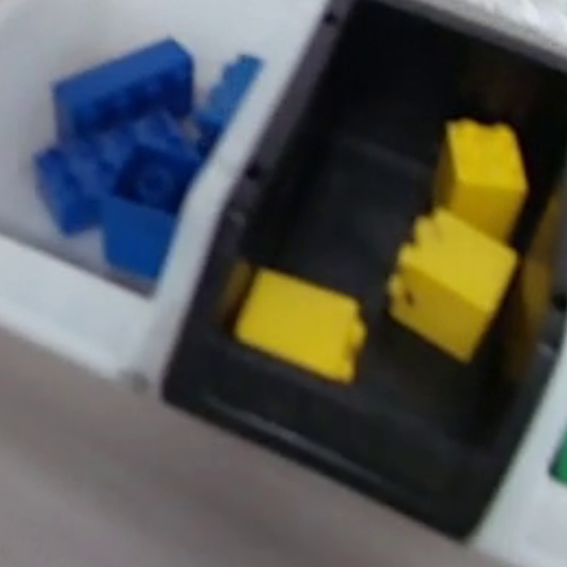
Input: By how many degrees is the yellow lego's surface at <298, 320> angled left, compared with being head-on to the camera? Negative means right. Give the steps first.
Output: Normal (right, down, forward): (0.16, -0.56, -0.81)
Result: -12
